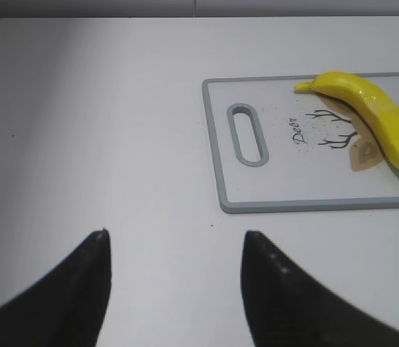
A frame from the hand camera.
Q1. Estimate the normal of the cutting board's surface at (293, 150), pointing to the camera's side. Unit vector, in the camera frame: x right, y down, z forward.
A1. [0.05, -0.61, -0.79]

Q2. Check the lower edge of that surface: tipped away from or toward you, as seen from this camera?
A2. Toward.

